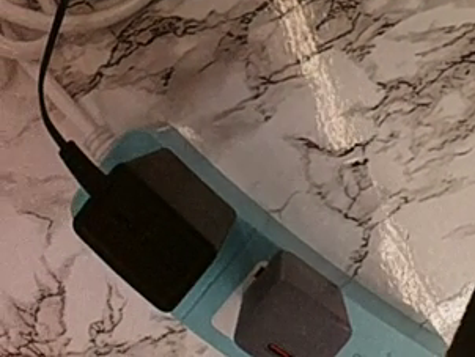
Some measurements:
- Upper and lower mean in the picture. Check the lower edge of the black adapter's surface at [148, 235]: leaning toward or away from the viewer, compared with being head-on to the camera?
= Away from the viewer
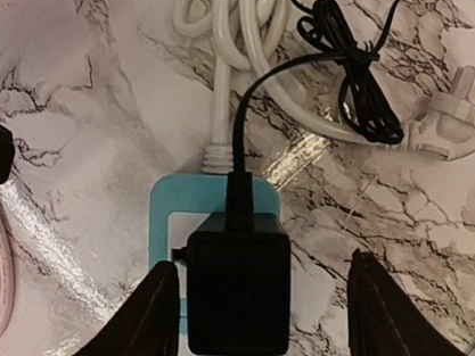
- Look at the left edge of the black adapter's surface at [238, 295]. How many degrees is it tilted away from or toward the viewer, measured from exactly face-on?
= Away from the viewer by 1 degree
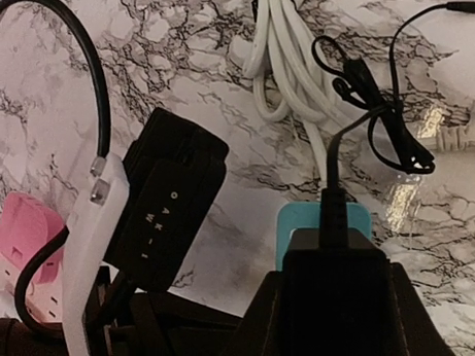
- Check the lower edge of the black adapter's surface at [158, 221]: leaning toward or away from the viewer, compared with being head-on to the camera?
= Away from the viewer
